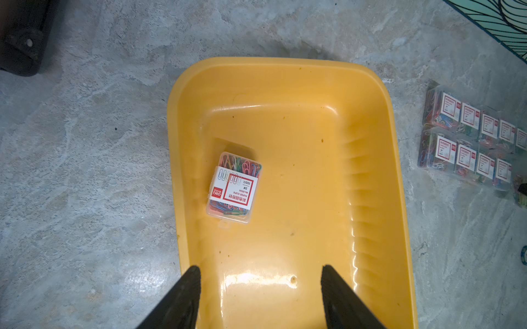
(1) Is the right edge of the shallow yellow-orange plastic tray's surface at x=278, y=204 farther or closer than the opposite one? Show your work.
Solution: Normal (right, down, forward): x=0.28, y=-0.06, z=-0.96
Result: Farther
